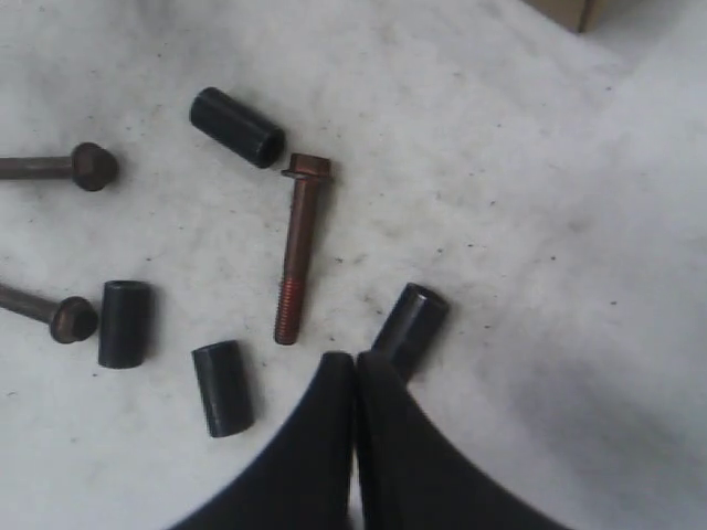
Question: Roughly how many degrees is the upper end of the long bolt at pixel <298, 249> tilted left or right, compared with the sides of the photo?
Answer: right by 8°

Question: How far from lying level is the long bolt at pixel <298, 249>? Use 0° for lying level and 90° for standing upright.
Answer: 5°

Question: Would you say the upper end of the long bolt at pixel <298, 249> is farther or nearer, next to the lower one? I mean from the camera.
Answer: nearer

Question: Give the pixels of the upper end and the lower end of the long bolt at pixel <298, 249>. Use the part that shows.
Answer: <312, 155> and <284, 345>

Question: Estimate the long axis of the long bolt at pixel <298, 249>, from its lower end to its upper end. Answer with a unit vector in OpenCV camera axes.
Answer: (0.15, -0.97, -0.20)

